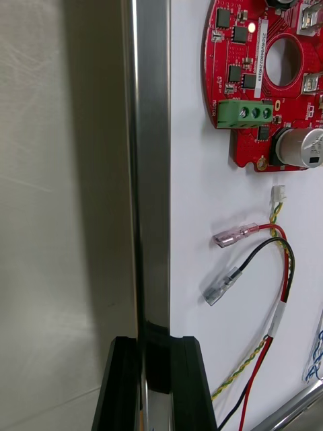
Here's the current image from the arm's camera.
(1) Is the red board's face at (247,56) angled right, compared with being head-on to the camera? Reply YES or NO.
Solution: YES
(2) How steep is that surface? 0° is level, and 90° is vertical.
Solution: 6°
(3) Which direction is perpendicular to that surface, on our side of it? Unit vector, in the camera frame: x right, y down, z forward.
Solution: (0.40, 0.27, -0.88)
